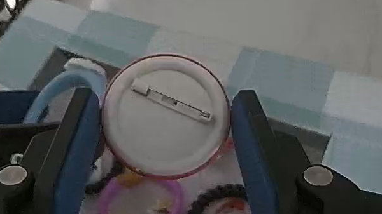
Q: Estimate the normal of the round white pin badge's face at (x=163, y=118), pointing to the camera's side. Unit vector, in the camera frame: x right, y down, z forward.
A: x=0.08, y=-0.17, z=-0.98
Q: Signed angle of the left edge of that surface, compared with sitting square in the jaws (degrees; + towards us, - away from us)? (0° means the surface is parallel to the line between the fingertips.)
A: 1
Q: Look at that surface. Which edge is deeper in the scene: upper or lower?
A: the upper edge
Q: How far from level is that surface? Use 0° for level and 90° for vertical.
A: 23°
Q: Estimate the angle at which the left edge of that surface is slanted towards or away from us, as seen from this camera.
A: towards us by 1°
